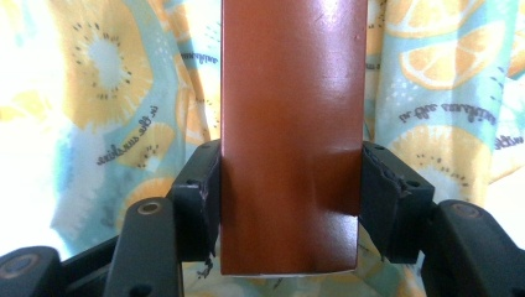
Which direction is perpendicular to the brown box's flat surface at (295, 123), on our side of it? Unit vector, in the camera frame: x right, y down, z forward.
(0.03, -0.02, -1.00)
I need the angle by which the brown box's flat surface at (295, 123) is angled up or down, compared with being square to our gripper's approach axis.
19 deg up.
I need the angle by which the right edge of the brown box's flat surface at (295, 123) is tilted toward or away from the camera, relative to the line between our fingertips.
1 deg away.
